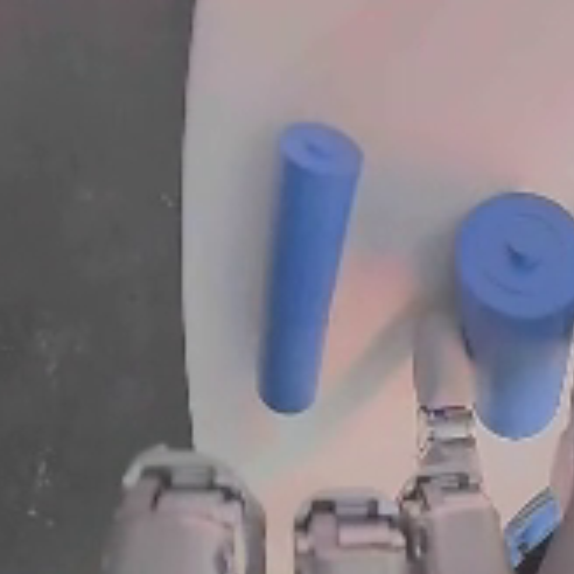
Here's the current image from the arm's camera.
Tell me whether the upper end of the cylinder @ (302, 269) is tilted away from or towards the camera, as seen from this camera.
towards the camera
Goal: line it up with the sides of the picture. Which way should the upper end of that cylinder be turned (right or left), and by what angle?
turn it left by 10°
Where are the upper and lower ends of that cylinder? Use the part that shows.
(332, 127) and (281, 411)
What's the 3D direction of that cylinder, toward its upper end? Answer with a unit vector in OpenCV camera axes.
(0.14, -0.78, -0.61)
